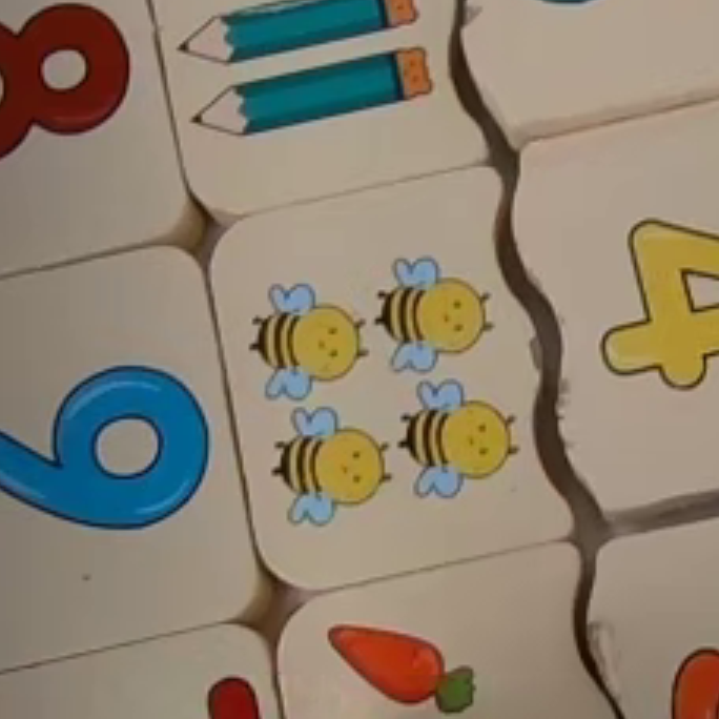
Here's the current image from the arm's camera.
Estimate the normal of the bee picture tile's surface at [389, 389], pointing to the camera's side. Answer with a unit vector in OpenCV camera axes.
[-0.21, -0.34, -0.92]
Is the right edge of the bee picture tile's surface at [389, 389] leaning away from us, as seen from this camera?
Nope
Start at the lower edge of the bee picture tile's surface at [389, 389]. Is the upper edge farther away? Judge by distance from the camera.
Yep
